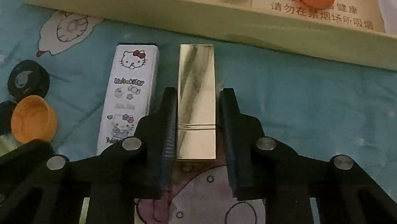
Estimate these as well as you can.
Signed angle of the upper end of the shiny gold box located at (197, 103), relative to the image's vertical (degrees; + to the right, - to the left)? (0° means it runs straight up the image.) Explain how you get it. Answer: Ends: upper (199, 44); lower (194, 162)
Result: 2
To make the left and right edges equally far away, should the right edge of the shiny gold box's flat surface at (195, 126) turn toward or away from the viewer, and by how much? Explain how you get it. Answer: Normal (right, down, forward): x=0.00, y=-0.15, z=-0.99
Result: Turn it away from the viewer by 1°.
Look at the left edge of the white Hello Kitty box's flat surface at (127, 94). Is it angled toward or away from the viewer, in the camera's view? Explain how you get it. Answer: Normal (right, down, forward): x=-0.08, y=-0.30, z=-0.95
Result: Away from the viewer.
